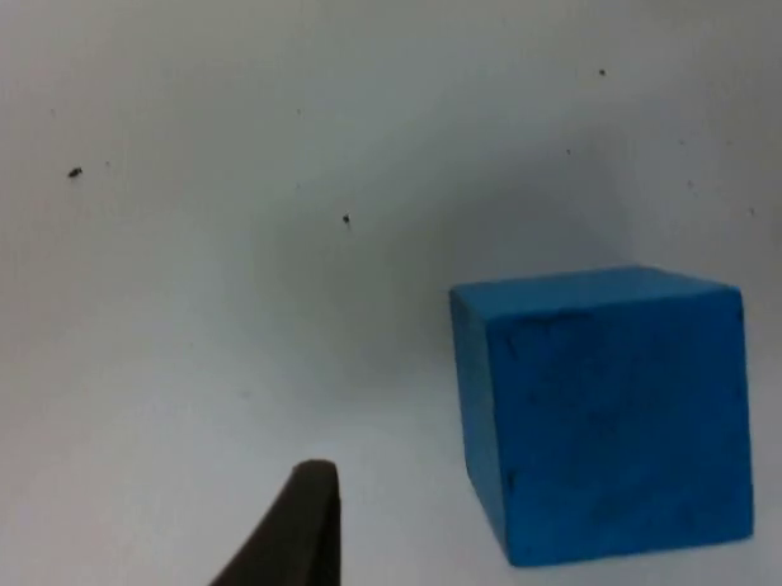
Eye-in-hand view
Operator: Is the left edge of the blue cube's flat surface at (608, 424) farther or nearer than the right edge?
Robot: nearer
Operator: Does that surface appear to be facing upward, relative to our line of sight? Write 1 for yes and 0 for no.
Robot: 0
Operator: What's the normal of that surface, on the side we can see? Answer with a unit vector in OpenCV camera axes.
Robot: [0.07, 0.07, -0.99]
